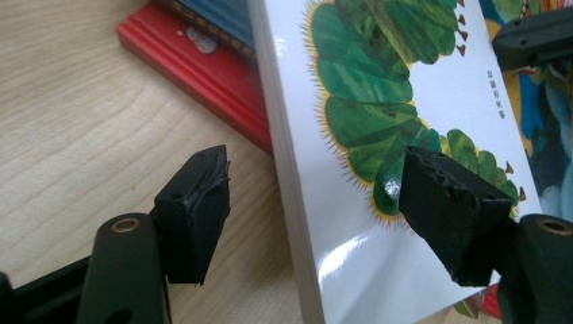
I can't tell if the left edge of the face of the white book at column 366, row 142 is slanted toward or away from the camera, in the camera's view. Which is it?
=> toward the camera
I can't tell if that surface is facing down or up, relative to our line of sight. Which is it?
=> up
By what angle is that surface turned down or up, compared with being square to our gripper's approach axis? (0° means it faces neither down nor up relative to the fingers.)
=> up by 31 degrees
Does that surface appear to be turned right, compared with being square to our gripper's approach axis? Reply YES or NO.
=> YES
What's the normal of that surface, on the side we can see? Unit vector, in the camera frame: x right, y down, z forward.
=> x=0.40, y=-0.19, z=-0.90
